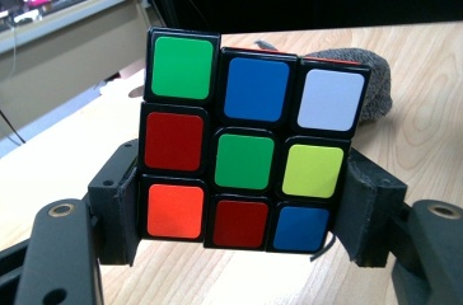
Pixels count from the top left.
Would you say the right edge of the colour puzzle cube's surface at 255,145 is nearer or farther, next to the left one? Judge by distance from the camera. farther
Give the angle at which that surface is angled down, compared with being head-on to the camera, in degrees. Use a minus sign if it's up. 13
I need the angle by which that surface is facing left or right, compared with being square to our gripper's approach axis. 1° left
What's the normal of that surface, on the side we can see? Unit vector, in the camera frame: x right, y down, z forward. [0.09, 0.24, -0.97]
